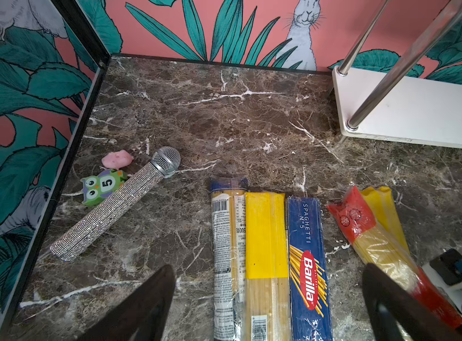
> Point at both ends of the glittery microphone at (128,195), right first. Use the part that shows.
(177,151) and (59,257)
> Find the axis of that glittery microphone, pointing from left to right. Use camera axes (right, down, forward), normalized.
x=0.68, y=-0.70, z=0.22
